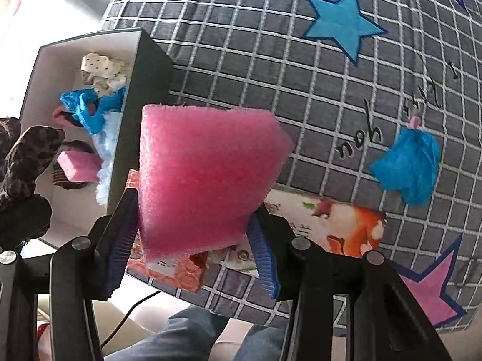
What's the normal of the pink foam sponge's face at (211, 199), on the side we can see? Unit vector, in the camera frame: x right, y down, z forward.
(0.34, 0.69, -0.64)
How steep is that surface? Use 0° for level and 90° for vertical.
53°
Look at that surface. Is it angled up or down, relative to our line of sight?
Down
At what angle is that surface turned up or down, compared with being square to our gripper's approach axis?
Down by 19°
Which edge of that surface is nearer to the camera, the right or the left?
The left edge
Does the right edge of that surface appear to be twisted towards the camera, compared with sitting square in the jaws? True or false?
False
